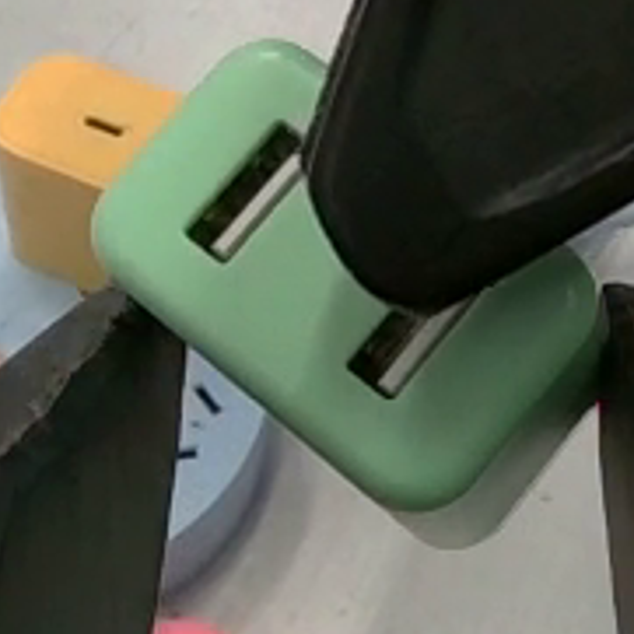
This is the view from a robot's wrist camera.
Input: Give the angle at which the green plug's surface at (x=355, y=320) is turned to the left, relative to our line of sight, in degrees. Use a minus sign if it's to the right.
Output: 0
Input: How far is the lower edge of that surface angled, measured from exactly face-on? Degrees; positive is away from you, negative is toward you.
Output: -5
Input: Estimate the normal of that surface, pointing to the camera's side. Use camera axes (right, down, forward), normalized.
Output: [-0.04, -0.09, -1.00]
